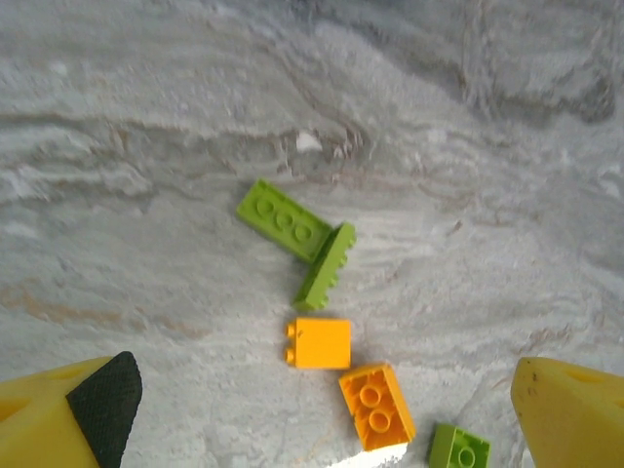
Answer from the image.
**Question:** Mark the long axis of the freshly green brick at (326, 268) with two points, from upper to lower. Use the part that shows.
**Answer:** (350, 224) and (303, 313)

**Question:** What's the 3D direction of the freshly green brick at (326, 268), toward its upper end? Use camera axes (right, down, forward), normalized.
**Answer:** (0.46, -0.81, 0.35)

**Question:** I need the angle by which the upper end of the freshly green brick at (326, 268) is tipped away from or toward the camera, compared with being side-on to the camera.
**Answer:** Away from the camera by 17°.

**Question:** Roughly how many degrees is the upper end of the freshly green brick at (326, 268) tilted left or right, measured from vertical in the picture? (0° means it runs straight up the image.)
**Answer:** Right by 28°.

